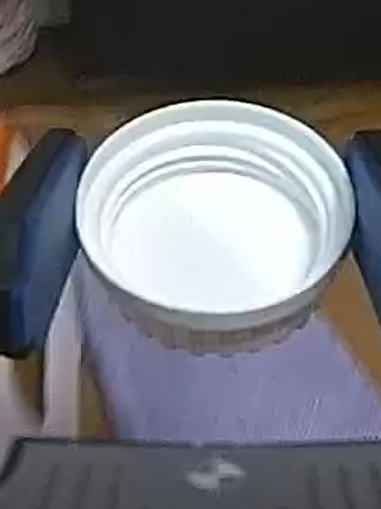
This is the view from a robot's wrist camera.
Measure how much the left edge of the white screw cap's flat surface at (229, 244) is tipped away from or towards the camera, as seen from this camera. 5 deg away
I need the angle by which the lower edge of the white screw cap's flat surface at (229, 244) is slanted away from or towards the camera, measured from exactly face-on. 30 deg towards
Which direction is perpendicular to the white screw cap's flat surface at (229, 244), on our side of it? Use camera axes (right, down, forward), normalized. (-0.10, -0.48, -0.87)
